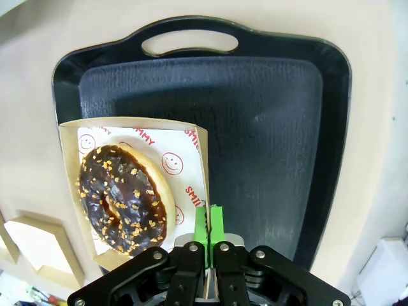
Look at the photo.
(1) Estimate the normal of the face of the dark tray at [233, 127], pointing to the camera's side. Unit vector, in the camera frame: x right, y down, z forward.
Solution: (-0.11, 0.34, -0.93)
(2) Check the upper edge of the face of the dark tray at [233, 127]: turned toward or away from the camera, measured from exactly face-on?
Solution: toward
